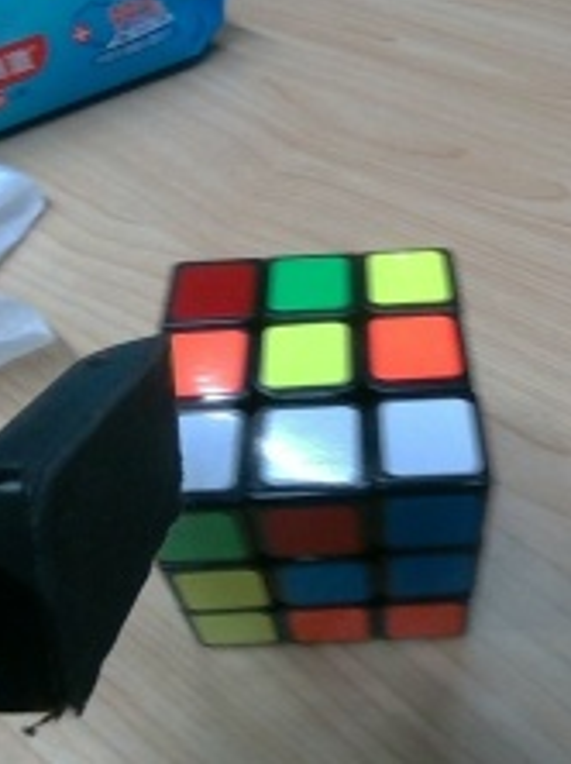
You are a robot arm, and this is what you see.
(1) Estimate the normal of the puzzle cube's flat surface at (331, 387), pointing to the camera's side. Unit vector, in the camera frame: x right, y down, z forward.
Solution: [-0.14, -0.61, -0.78]
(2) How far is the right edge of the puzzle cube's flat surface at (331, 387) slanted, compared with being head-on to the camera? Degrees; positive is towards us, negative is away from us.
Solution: 7
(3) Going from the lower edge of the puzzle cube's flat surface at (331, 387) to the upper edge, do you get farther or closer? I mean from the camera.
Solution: Farther
